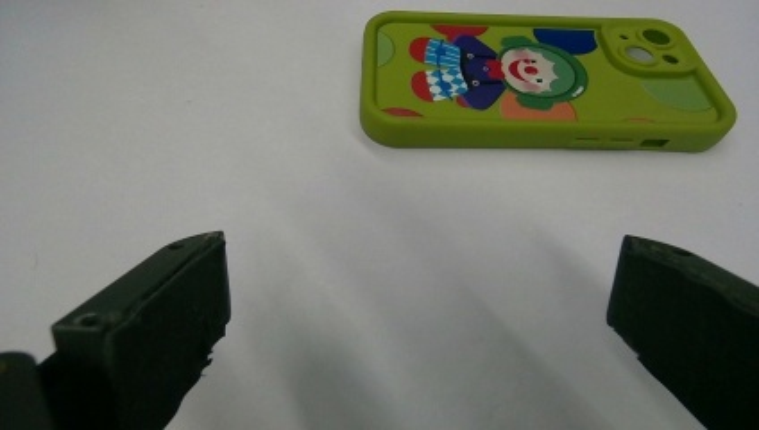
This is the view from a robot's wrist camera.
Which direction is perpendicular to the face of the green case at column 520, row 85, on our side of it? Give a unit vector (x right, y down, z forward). (0.02, -0.51, -0.86)
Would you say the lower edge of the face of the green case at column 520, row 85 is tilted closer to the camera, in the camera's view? yes
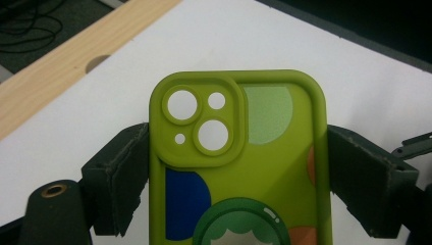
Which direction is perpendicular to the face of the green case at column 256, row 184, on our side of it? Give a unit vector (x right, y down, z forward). (-0.01, -0.11, -0.99)
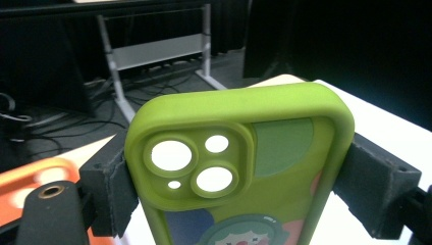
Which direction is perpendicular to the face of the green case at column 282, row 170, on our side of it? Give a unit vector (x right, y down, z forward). (0.11, 0.52, -0.85)
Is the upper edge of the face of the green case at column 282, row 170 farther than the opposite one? no
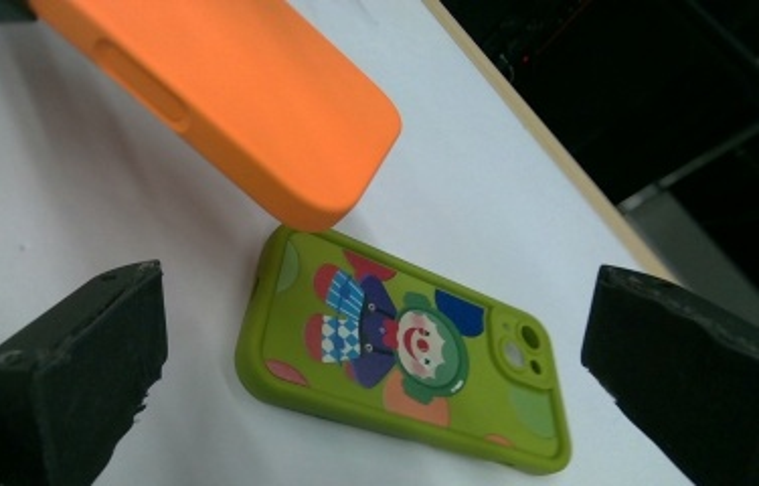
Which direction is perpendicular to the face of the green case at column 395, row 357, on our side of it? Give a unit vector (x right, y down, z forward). (0.54, -0.50, -0.68)
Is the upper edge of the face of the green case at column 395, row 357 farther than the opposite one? yes
